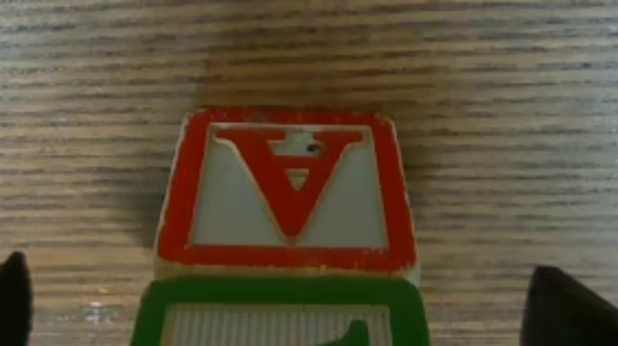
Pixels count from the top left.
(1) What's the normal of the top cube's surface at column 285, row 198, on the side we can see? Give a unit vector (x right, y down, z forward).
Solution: [0.01, -0.72, -0.69]
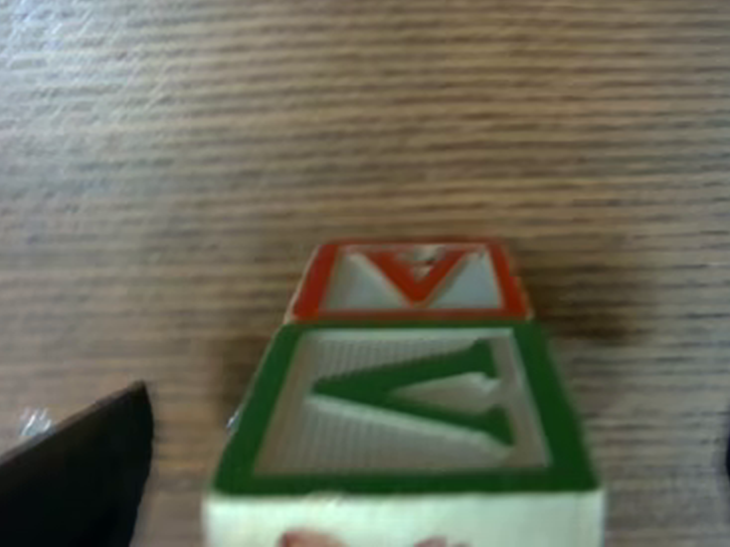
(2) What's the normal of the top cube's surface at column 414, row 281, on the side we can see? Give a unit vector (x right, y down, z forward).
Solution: [-0.06, -0.92, -0.38]
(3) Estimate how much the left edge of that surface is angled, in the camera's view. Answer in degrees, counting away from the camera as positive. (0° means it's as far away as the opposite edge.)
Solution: 6
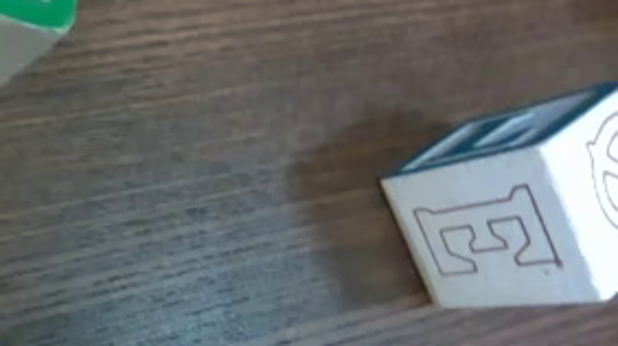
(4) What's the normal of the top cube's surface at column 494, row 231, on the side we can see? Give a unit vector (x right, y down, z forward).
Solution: [-0.62, 0.40, -0.68]
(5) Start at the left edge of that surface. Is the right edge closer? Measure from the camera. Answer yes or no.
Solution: Yes
